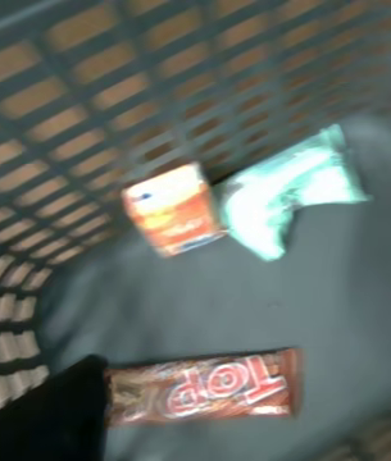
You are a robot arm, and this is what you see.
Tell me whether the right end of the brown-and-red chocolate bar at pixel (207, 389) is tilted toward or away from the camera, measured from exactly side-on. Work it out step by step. Ends: right (303, 378); left (104, 401)
Axis, left to right (right, down, forward): [0.98, -0.11, -0.15]
Result: Toward the camera
